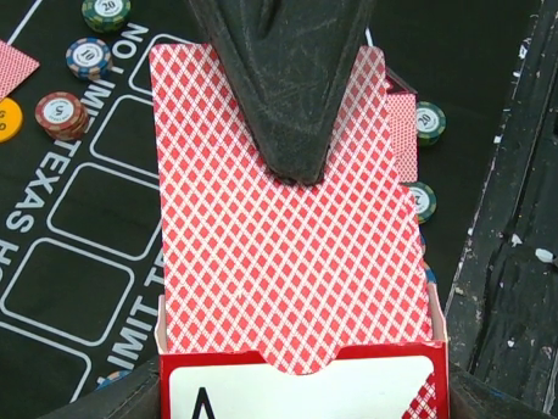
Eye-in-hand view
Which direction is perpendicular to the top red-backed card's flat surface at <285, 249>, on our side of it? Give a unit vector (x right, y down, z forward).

[-0.04, -0.43, -0.90]

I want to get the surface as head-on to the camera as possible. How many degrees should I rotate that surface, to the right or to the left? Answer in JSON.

{"turn": "right", "degrees": 2}

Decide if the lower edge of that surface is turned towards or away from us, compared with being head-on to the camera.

Towards

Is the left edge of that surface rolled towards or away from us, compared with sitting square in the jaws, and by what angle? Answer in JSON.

{"direction": "towards", "degrees": 1}

